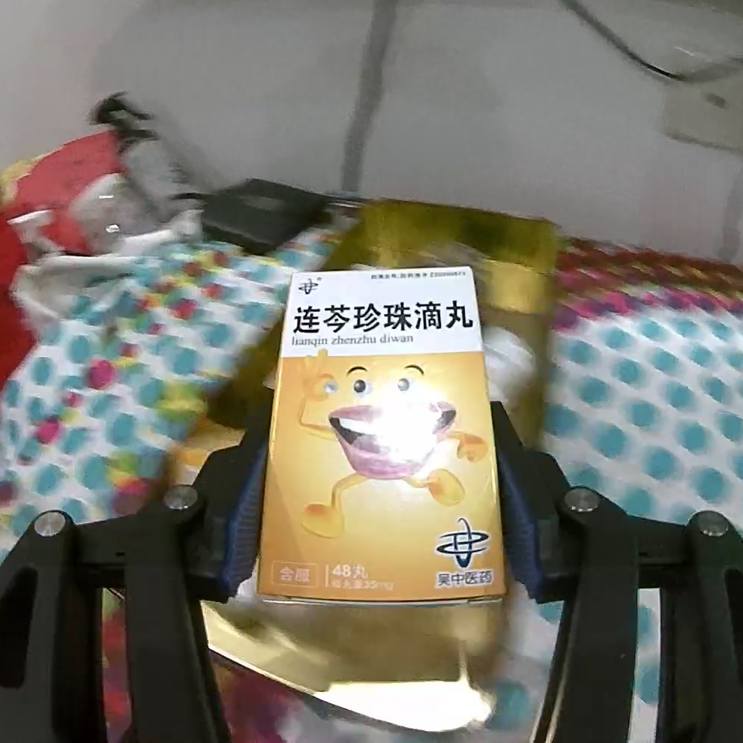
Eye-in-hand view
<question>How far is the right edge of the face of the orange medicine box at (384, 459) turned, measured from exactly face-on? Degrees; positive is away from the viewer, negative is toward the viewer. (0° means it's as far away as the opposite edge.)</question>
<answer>-2</answer>
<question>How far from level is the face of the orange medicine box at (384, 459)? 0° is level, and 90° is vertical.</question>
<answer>12°</answer>
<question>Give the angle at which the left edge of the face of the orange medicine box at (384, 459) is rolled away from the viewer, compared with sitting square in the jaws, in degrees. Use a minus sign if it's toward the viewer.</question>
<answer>3</answer>
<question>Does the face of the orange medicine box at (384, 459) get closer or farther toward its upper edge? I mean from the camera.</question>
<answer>Farther</answer>
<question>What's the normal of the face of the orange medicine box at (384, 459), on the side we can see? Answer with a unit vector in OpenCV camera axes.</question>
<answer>(-0.05, -0.53, -0.85)</answer>
